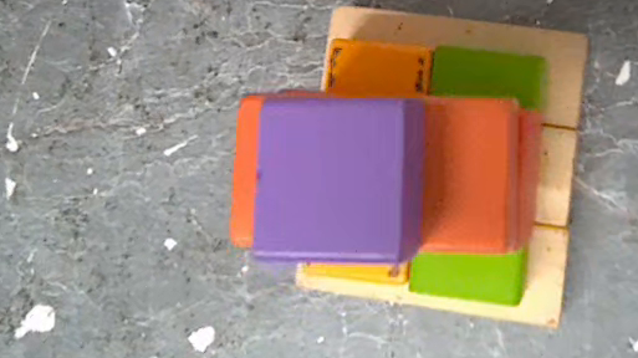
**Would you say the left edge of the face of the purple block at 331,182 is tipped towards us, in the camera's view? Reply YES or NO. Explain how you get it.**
Normal (right, down, forward): x=-0.35, y=0.07, z=-0.93
Result: NO

